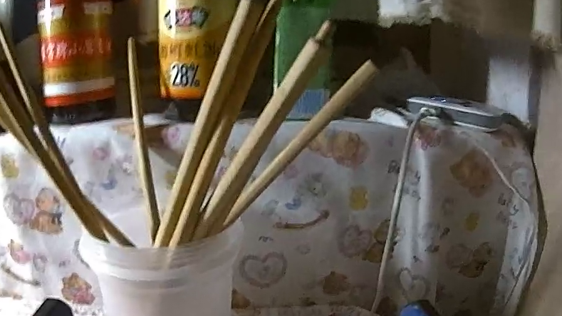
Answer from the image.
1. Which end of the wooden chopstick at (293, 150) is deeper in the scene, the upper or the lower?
the lower end
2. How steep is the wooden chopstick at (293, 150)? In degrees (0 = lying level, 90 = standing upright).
49°
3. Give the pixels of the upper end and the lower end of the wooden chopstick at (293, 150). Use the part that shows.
(374, 63) and (211, 236)
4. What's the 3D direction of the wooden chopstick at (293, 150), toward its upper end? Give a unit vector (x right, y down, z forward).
[0.62, -0.67, -0.40]
